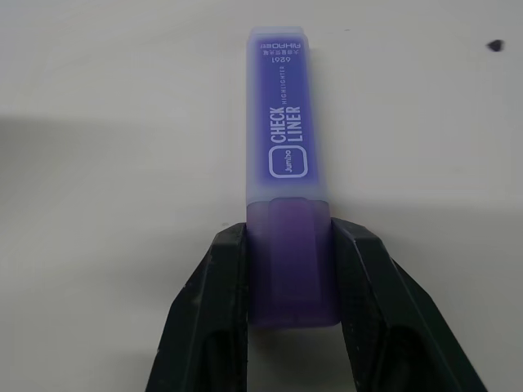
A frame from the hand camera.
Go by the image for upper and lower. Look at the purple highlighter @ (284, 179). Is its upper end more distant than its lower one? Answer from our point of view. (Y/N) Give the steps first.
Ends: upper (275, 26); lower (293, 327)
Axis, lower to upper (right, down, forward): [-0.03, -0.92, 0.39]
Result: Y
